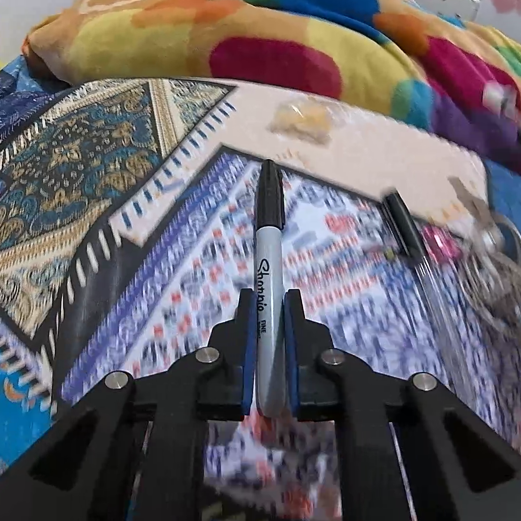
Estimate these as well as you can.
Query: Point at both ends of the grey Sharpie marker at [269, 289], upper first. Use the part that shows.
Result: [269, 160] and [269, 417]
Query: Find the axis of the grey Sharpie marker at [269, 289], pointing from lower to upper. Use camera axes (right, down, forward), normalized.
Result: (0.02, -0.88, 0.47)
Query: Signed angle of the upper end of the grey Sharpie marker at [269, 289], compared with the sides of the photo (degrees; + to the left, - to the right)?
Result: 0
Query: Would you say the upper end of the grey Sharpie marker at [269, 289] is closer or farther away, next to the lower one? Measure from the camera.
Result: Farther away.
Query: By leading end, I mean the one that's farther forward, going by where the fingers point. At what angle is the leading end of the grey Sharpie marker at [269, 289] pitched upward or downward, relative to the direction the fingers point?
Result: Upward by 40°.
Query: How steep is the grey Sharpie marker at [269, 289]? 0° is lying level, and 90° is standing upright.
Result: 1°.
